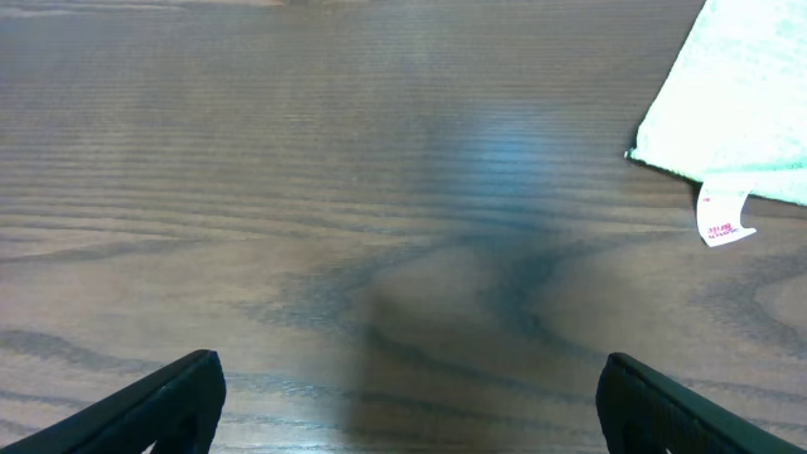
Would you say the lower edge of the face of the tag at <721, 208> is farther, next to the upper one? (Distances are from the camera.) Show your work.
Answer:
Normal (right, down, forward): x=-0.06, y=-0.36, z=-0.93
Result: No
